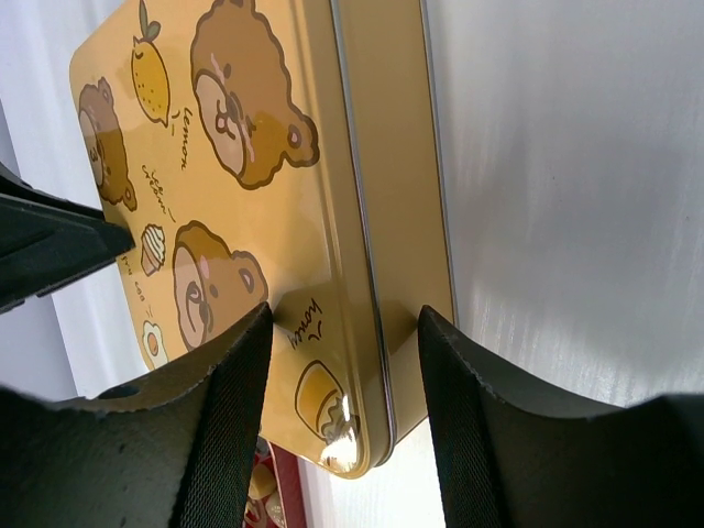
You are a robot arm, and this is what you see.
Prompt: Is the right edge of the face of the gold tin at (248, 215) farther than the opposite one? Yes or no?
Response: No.

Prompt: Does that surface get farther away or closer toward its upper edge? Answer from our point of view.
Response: Closer.

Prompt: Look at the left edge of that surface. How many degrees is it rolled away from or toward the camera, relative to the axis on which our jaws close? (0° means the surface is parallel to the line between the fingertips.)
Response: 41 deg away.

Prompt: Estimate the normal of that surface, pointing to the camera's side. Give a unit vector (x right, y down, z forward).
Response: x=-0.66, y=0.26, z=-0.71

